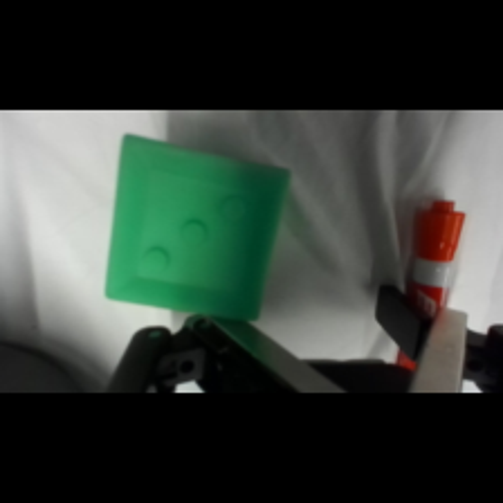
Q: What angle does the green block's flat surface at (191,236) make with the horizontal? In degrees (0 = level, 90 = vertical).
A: 2°.
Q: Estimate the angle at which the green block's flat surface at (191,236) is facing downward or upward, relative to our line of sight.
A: Downward by 8°.
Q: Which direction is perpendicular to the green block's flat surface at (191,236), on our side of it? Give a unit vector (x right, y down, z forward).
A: (0.03, 0.19, -0.98)
